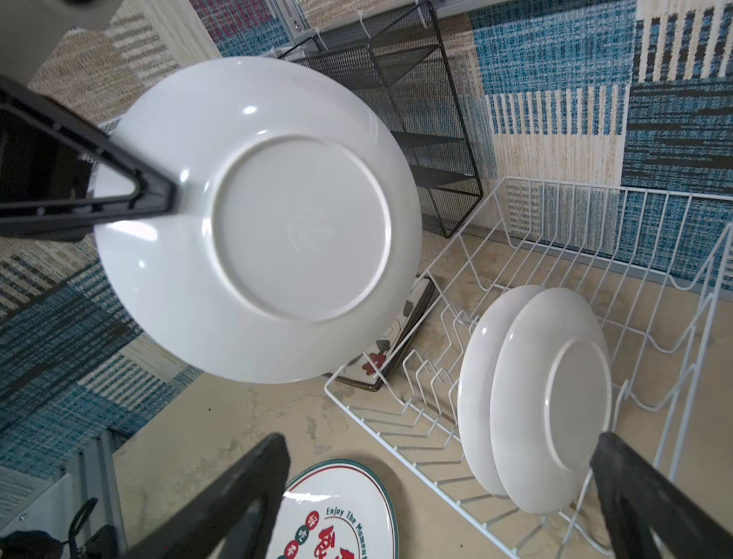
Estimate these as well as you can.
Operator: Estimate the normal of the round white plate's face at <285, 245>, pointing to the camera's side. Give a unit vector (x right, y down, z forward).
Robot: x=0.33, y=0.11, z=-0.94
